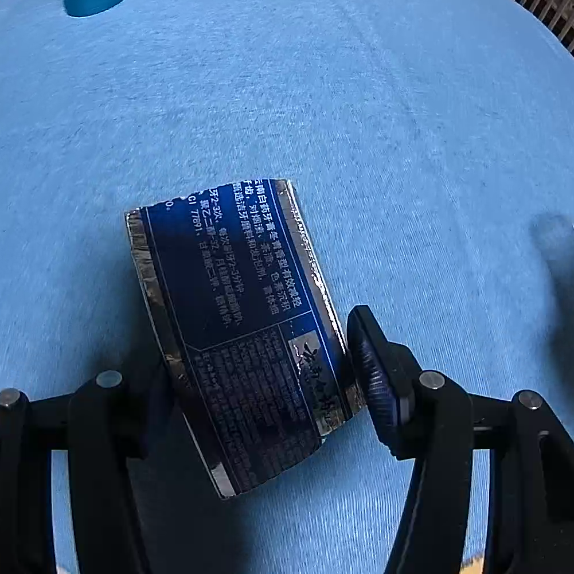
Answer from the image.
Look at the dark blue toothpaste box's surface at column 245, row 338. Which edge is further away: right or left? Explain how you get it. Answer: Normal (right, down, forward): x=0.36, y=-0.10, z=-0.93
Result: Right.
